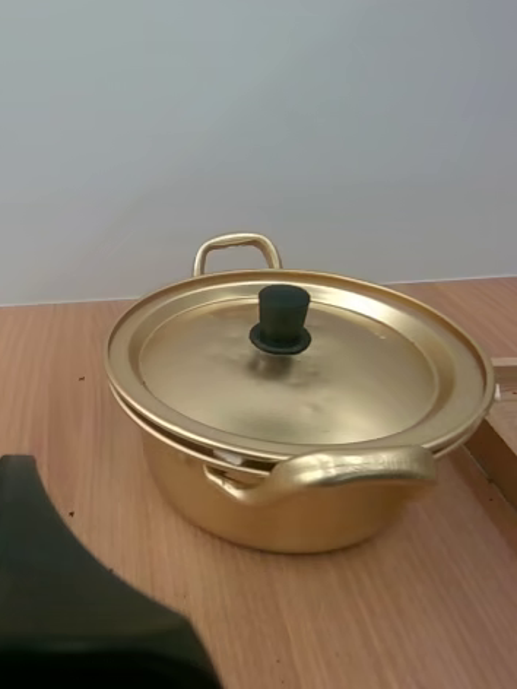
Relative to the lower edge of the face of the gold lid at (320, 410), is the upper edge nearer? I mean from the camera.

No

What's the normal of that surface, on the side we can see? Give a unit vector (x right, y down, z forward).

(0.06, -0.86, -0.51)

